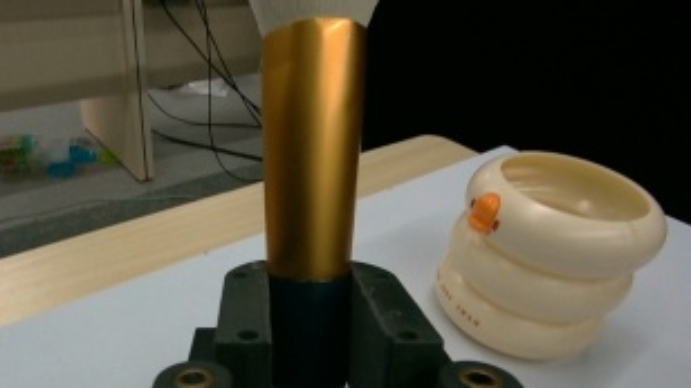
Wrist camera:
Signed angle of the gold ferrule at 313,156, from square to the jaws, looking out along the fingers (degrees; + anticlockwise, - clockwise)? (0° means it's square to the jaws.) 0
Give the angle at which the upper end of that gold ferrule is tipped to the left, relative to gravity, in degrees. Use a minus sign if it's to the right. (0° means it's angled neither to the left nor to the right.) 8
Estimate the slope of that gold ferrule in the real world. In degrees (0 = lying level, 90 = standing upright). 67 degrees
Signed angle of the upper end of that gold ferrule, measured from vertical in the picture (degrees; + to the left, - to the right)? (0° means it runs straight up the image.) -1
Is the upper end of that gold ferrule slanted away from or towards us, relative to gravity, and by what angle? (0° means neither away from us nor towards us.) 22 degrees away from us
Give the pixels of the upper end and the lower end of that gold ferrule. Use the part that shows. 316,18 and 310,279
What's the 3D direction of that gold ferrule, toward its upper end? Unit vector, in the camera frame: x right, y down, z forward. [0.03, -0.99, -0.11]
